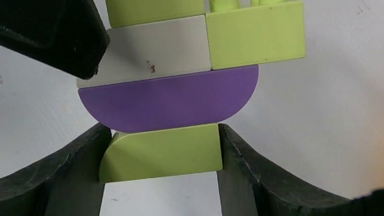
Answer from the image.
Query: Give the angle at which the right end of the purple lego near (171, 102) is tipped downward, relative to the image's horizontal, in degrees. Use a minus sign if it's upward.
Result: -8
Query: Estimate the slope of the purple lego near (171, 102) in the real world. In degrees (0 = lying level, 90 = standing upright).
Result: 6 deg
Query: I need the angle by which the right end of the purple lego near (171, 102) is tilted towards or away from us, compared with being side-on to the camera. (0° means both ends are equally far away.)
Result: 6 deg towards us
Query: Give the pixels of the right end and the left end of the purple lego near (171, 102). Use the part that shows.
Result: (261, 90) and (82, 114)
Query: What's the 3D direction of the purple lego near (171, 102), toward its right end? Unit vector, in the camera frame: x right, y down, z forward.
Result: (0.99, -0.13, -0.03)
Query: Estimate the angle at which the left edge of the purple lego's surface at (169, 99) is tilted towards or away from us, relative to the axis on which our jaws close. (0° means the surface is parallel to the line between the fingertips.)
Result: 1 deg away from us
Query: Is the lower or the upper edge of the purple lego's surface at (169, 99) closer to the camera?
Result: The upper edge
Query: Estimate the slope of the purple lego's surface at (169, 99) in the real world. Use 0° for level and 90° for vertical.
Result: 24 deg
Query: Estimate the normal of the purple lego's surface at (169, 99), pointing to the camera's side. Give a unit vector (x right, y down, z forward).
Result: (0.03, 0.40, -0.92)
